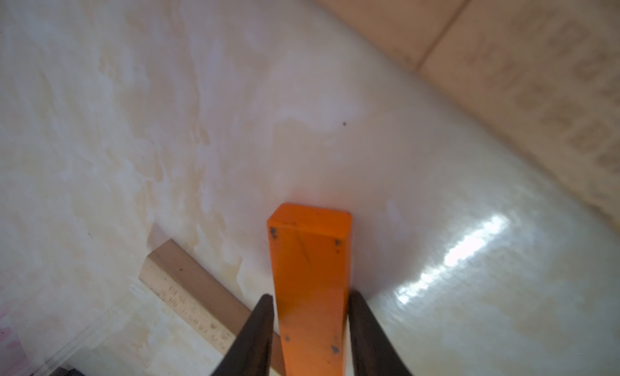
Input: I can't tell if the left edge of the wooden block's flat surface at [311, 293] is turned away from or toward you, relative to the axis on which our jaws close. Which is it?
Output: away
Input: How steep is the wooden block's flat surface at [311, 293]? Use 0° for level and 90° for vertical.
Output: 3°
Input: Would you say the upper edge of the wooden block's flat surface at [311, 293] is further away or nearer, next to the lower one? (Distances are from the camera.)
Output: nearer
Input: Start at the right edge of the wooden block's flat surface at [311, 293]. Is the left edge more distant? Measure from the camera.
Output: yep
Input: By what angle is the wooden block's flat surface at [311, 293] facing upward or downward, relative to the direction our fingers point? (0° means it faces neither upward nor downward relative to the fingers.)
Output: 3° up
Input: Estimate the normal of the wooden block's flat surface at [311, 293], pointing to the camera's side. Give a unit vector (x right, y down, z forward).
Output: x=-0.26, y=0.40, z=-0.88
